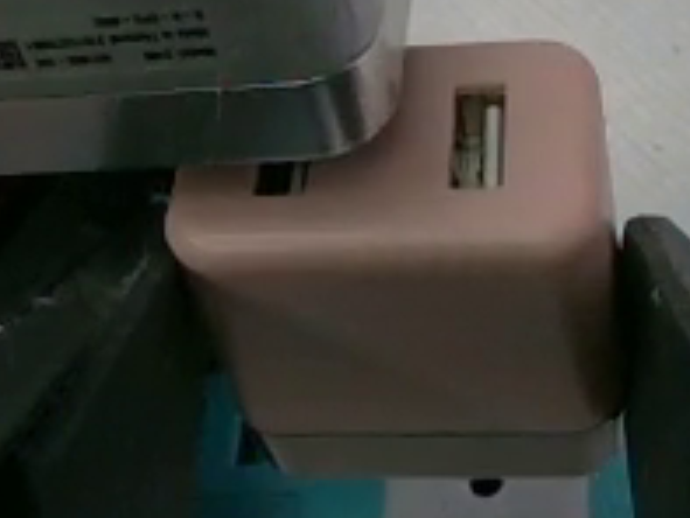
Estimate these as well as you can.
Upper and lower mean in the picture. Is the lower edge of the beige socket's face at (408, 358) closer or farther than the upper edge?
farther
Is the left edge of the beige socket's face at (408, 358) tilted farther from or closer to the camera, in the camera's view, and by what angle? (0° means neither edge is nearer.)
farther by 8 deg
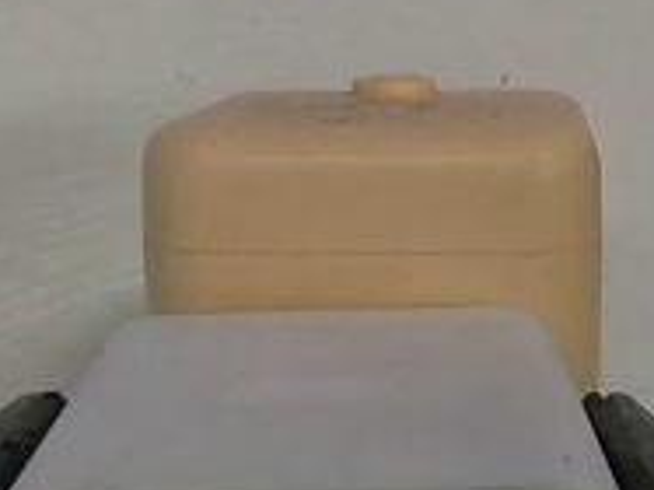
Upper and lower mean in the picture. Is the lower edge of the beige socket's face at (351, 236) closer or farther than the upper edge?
farther
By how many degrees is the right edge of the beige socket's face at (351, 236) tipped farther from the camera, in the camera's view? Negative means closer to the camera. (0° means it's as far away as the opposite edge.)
-6
